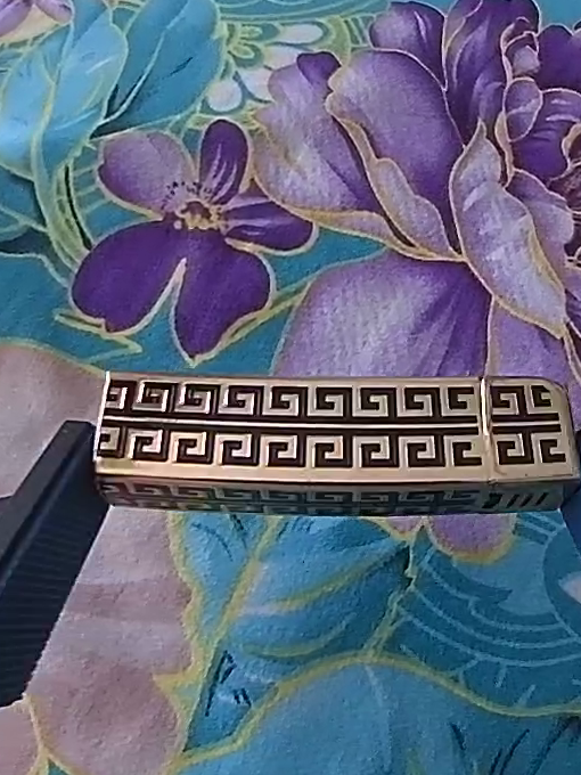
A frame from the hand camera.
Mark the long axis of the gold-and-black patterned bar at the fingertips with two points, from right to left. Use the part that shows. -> [578, 442] and [96, 438]
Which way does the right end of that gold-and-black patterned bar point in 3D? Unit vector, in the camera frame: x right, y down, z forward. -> [1.00, 0.02, -0.05]
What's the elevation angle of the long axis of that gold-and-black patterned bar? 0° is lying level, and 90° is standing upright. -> 2 degrees.
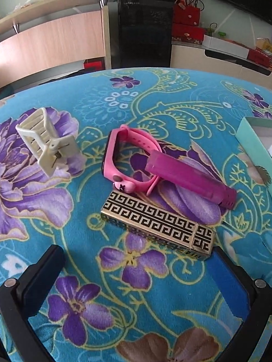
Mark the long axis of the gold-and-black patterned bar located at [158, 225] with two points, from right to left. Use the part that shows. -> [212, 249] and [105, 201]
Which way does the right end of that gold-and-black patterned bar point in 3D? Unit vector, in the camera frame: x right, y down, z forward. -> [0.90, 0.37, -0.24]
